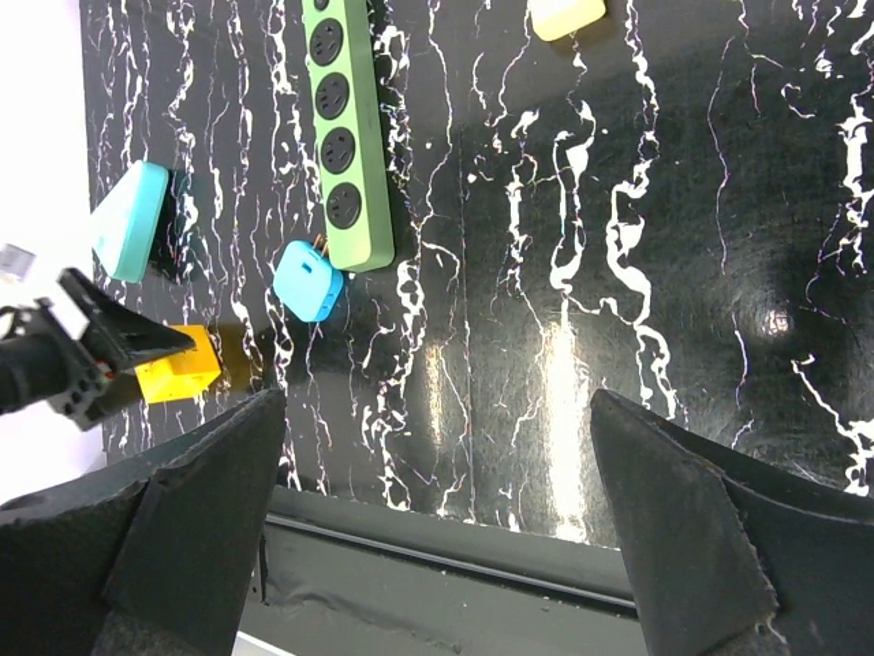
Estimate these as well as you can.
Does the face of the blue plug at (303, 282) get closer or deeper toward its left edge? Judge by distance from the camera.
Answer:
deeper
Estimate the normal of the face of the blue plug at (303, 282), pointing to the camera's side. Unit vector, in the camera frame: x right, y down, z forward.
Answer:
[-0.54, 0.01, -0.84]
